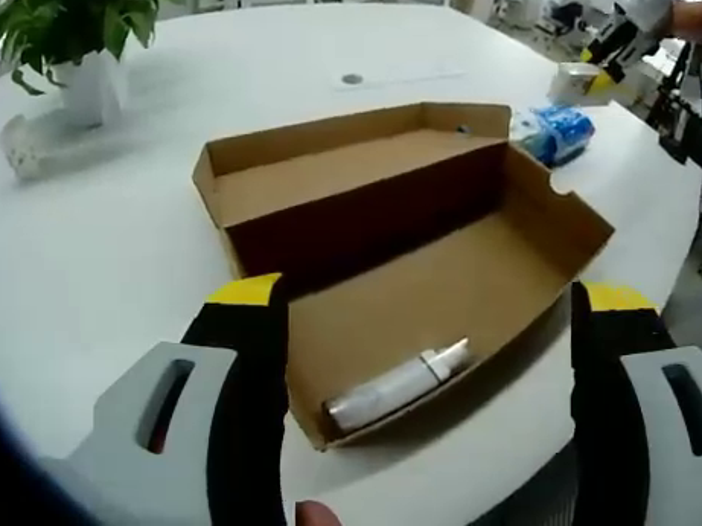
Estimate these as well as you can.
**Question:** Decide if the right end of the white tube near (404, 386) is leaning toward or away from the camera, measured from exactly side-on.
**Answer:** Away.

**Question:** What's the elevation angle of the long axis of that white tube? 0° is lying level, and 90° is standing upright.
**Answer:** 2°.

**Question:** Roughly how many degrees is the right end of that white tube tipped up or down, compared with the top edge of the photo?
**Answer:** Up by 30°.

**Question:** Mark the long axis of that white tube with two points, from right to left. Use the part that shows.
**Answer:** (471, 343) and (333, 421)

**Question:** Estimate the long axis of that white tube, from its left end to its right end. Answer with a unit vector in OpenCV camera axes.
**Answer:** (0.89, -0.36, 0.29)

